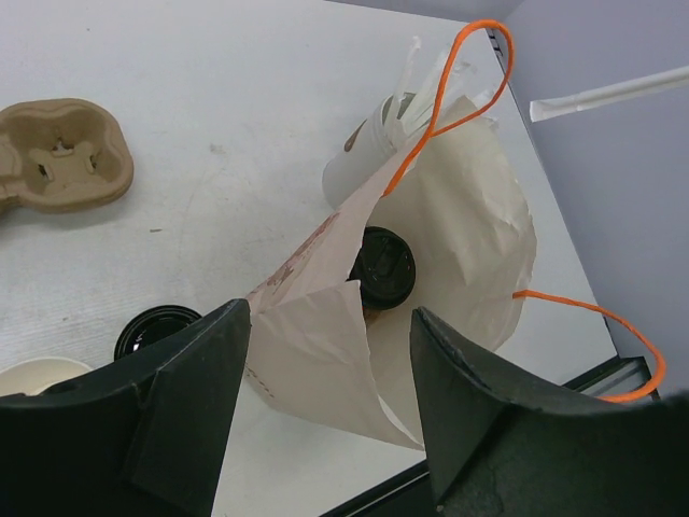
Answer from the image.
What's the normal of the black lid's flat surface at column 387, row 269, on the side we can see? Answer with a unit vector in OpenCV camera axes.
(0.45, -0.19, -0.87)

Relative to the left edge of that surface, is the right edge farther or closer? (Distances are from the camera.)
farther

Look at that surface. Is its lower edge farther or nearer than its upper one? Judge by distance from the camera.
nearer

